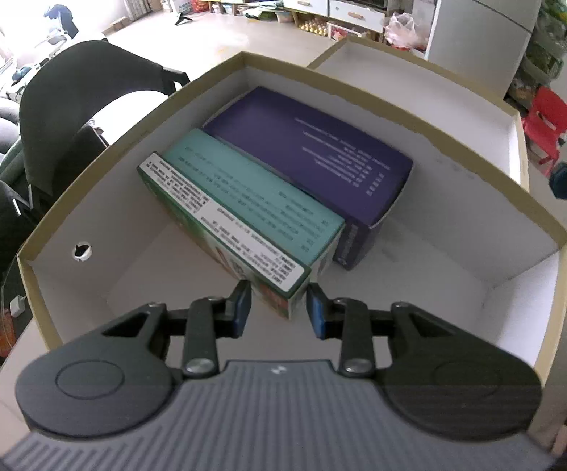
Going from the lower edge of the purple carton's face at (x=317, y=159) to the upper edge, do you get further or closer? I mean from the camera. Further
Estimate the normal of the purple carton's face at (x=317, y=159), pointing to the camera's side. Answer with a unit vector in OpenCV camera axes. (-0.08, -0.38, -0.92)
